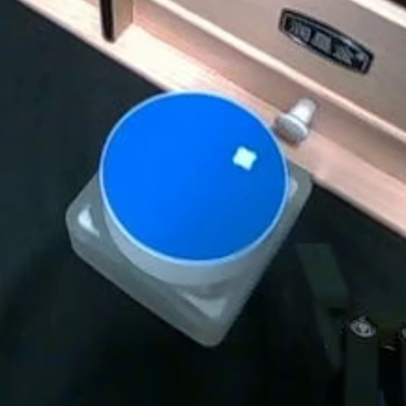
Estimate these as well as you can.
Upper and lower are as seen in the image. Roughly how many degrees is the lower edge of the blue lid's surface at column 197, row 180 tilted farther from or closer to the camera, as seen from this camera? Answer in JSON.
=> {"direction": "closer", "degrees": 25}
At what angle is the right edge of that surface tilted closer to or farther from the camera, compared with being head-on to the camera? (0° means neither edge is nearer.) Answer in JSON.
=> {"direction": "farther", "degrees": 1}
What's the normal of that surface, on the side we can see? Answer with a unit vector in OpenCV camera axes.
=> [0.03, -0.40, -0.92]
